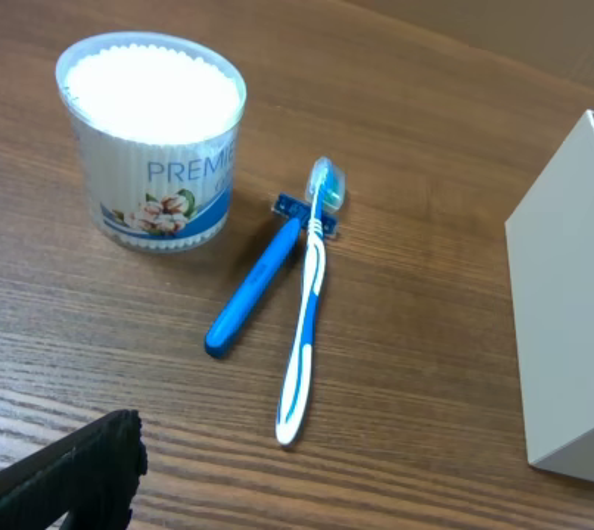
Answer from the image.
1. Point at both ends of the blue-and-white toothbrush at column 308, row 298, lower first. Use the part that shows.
column 288, row 445 and column 328, row 158
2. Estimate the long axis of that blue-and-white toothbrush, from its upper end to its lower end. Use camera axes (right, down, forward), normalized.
[-0.13, 0.80, -0.59]
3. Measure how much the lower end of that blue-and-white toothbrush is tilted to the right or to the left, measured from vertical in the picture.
8 degrees left.
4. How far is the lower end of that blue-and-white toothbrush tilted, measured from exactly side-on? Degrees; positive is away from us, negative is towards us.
-36
